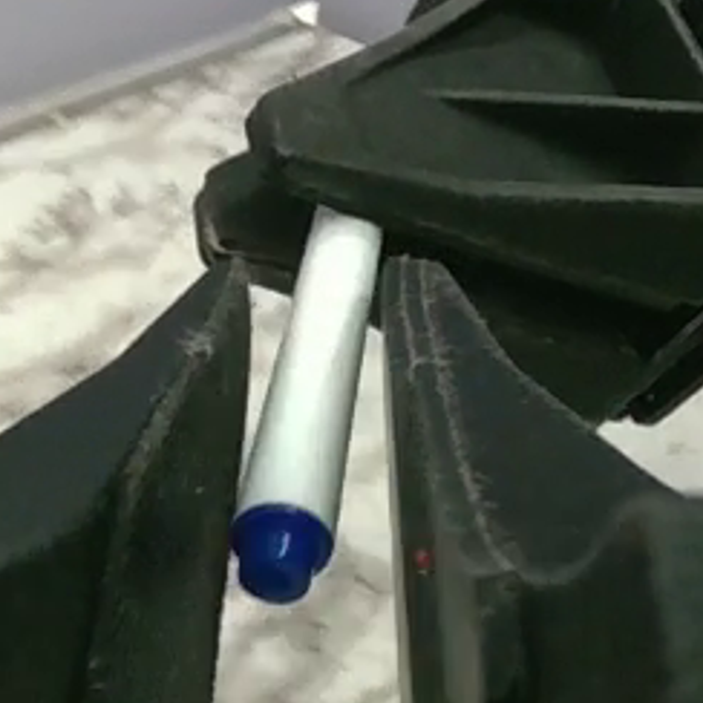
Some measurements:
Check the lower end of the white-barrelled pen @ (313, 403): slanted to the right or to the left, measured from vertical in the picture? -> left
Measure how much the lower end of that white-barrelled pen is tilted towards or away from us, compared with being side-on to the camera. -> 50 degrees towards
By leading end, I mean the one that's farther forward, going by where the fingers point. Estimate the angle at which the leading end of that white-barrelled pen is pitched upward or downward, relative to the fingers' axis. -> 21 degrees down
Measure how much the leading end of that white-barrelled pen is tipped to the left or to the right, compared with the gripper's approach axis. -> 6 degrees right
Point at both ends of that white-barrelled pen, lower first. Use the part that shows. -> (276, 603) and (348, 214)
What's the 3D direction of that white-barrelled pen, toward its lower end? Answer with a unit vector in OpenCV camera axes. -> x=-0.10, y=0.63, z=-0.77
